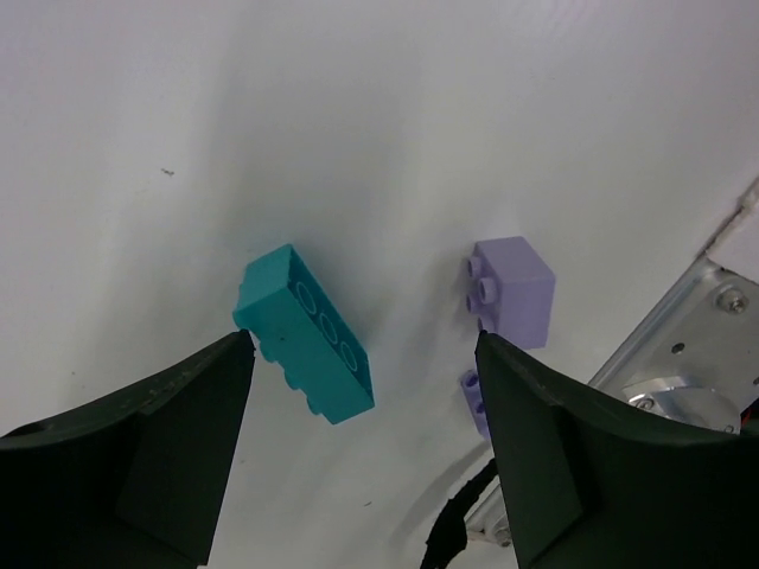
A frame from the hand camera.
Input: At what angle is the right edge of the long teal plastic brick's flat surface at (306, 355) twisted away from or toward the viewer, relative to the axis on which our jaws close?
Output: Away from the viewer by 6°
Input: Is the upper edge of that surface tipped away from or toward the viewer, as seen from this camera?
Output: Toward the viewer
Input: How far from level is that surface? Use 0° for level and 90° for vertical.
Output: 1°
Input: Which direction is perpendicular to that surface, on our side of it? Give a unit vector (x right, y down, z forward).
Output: (0.11, 0.51, -0.86)
